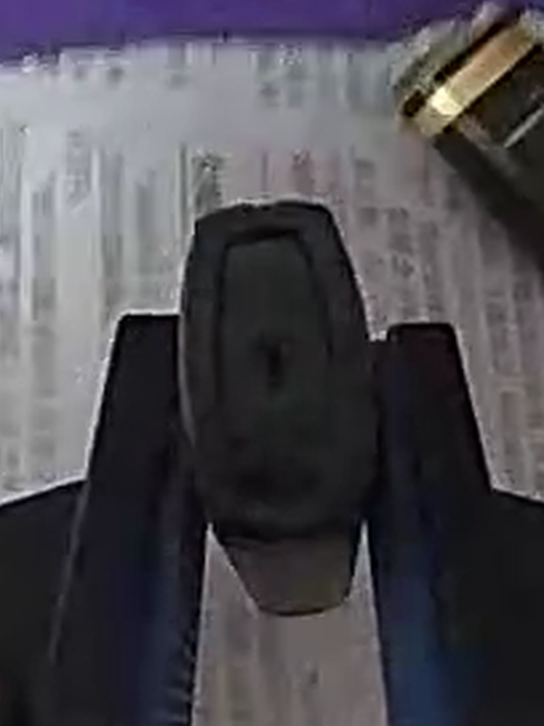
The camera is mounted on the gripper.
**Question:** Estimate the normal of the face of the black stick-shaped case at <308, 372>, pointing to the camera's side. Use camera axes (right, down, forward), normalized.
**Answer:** [-0.01, -0.59, -0.81]

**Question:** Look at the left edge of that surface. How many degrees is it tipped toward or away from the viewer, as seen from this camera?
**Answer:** toward by 1°

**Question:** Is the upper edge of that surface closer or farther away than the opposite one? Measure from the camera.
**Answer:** farther away

